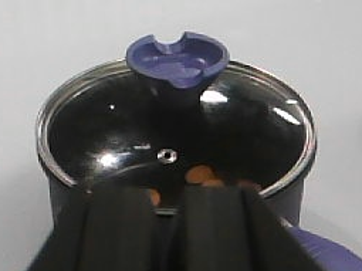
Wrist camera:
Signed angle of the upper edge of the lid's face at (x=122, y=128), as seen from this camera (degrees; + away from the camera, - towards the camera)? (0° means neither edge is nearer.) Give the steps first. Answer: Normal (right, down, forward): x=-0.04, y=-0.79, z=-0.61
Result: 53
